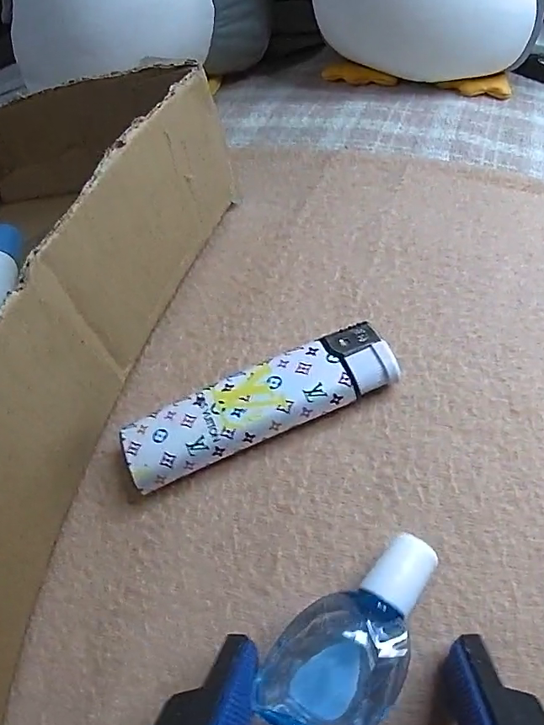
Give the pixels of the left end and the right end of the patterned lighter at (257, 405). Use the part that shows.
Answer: (125, 468) and (392, 348)
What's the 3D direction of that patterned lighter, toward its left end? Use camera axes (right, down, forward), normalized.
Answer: x=-0.92, y=0.39, z=-0.05
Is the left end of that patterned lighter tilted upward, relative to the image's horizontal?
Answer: no
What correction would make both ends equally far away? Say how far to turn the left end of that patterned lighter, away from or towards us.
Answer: 0°
